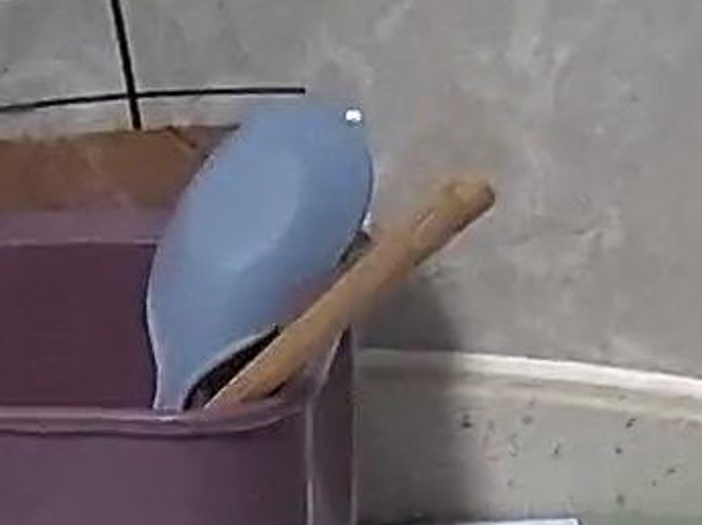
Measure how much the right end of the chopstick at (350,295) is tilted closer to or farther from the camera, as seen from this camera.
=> 50° closer
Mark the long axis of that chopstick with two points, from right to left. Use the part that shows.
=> (485,179) and (219,417)
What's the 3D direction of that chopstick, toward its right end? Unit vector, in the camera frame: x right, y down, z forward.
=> (0.47, -0.49, -0.73)
